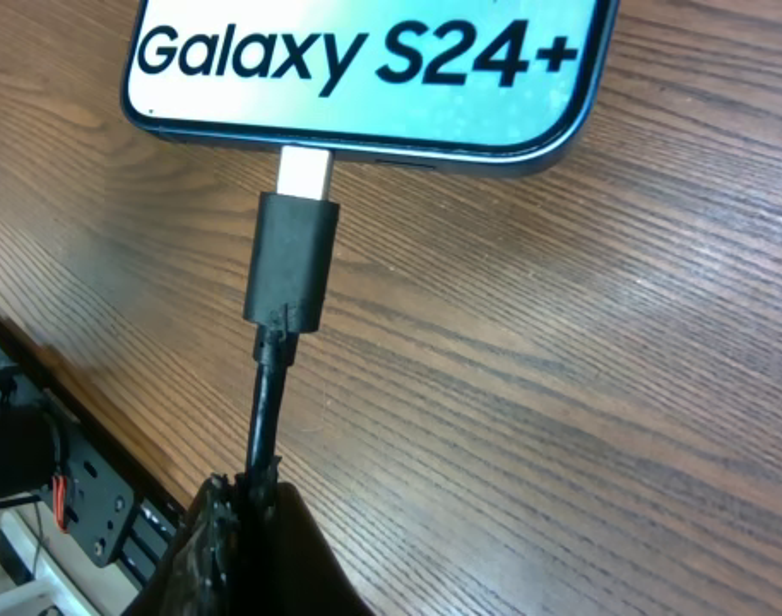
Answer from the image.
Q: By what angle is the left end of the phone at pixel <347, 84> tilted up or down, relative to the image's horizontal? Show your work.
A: Ends: left <120, 71>; right <595, 100>
Result: Up by 3°.
